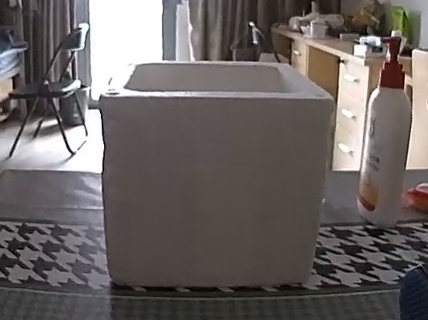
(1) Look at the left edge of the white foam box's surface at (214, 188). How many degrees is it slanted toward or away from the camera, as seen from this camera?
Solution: 5 degrees toward
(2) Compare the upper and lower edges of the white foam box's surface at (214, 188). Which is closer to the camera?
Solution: upper
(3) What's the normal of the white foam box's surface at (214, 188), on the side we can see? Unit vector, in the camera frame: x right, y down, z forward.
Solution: x=0.08, y=0.35, z=-0.93
